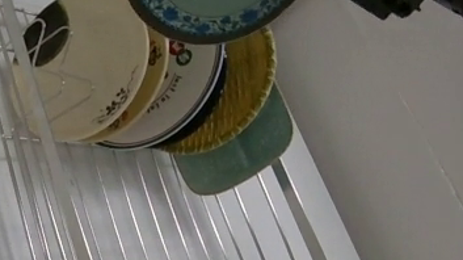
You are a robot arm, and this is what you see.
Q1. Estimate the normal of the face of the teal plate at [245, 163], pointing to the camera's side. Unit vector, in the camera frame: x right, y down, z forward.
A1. (-0.35, -0.13, -0.93)

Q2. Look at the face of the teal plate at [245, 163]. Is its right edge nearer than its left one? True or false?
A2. true

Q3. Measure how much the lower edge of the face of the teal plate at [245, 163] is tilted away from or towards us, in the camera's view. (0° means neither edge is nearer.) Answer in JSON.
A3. {"direction": "towards", "degrees": 5}

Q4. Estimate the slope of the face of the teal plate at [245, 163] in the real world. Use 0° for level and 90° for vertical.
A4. 76 degrees

